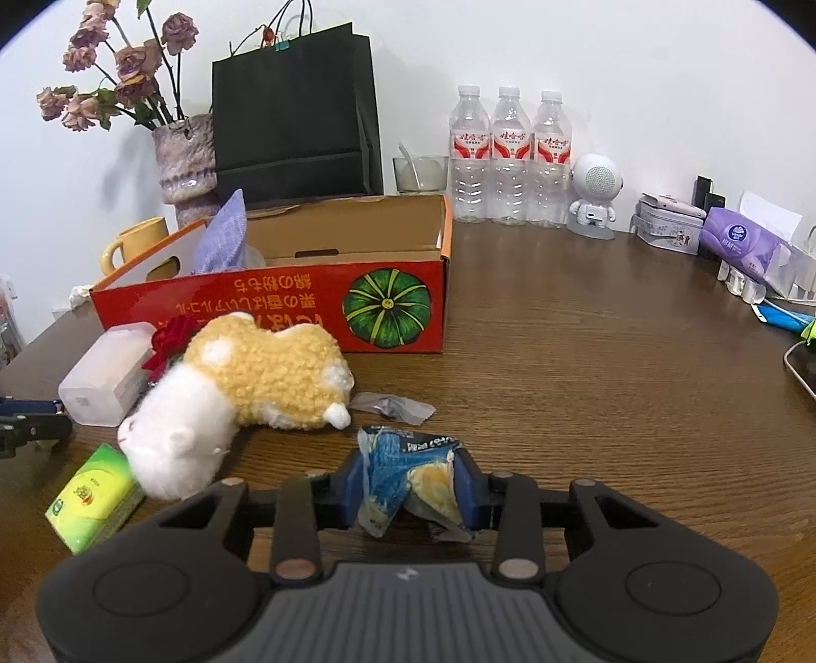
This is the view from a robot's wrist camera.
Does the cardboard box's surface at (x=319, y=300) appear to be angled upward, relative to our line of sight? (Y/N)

N

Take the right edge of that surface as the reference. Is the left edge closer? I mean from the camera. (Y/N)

N

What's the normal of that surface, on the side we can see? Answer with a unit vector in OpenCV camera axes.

x=-0.08, y=0.55, z=-0.83

